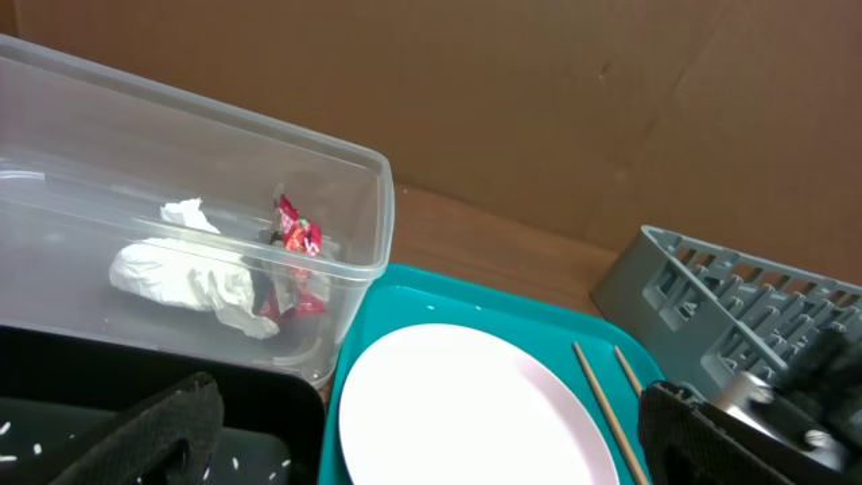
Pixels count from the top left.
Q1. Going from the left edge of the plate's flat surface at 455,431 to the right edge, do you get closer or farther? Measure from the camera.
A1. farther

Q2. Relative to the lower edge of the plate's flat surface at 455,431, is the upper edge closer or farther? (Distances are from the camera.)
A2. farther

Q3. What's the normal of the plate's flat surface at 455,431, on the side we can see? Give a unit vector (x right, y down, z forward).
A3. [0.36, -0.79, -0.49]

